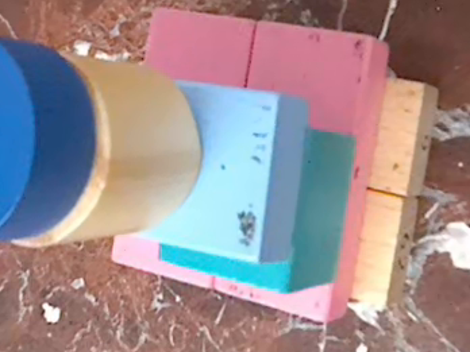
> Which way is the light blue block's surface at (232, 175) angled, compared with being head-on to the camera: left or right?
Left
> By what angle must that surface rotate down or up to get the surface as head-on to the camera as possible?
Turn it down by 2°
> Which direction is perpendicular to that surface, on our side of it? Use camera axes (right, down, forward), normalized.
[-0.46, -0.03, -0.89]
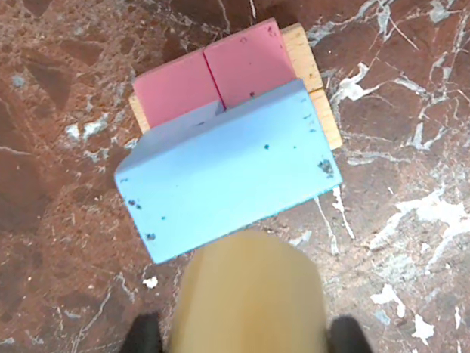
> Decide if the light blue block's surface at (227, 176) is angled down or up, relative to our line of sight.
Down
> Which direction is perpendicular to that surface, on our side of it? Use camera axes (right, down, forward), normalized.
[-0.06, 0.35, -0.93]
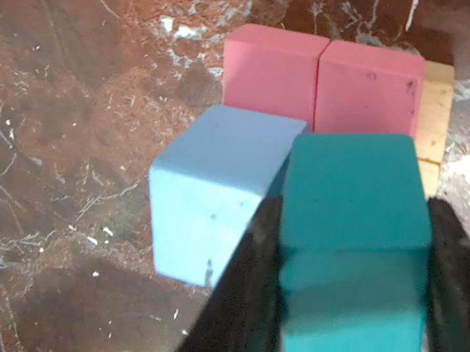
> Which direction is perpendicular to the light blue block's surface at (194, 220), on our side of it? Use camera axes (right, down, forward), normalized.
[-0.45, 0.54, -0.71]
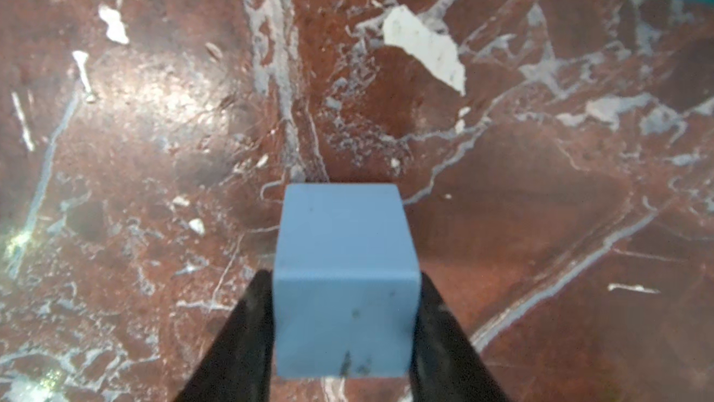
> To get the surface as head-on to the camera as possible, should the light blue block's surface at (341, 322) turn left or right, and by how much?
Turn it left by 3°
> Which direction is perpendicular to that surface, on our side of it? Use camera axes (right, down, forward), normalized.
[0.07, 0.56, -0.83]
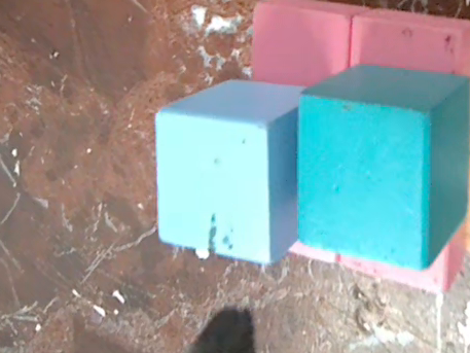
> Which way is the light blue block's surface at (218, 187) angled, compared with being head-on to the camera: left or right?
Left
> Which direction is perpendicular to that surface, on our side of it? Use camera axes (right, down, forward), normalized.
[-0.58, 0.30, -0.75]
